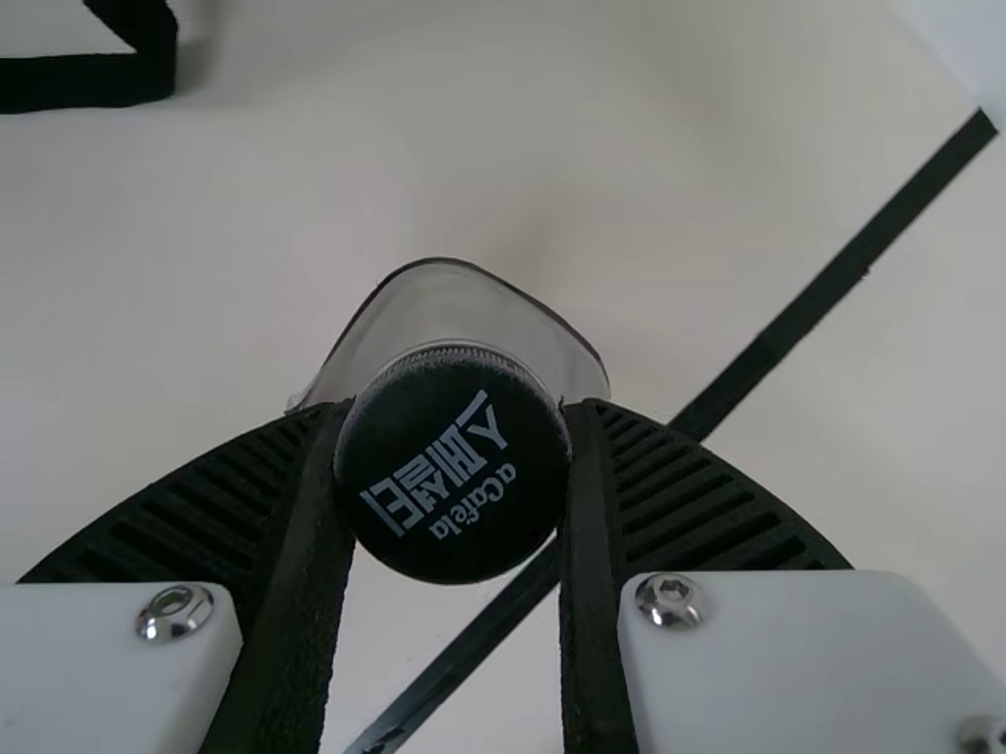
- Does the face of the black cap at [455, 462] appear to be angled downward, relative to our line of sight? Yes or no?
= yes
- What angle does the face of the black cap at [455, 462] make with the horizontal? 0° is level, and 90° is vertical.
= 15 degrees
